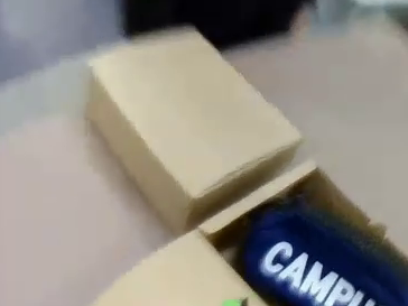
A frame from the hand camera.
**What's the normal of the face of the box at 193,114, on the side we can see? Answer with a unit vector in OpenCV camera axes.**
[0.21, -0.63, -0.75]

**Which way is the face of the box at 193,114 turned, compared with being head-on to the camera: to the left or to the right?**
To the right

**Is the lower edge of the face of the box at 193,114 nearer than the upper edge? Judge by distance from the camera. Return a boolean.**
True

